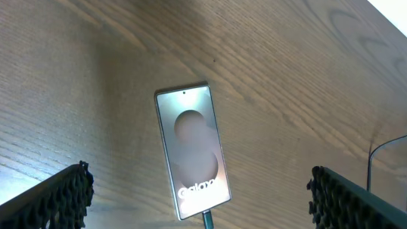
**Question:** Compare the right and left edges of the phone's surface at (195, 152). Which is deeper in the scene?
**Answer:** the right edge

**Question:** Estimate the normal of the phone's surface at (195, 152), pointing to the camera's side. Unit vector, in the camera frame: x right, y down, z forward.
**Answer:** x=0.42, y=0.00, z=-0.91

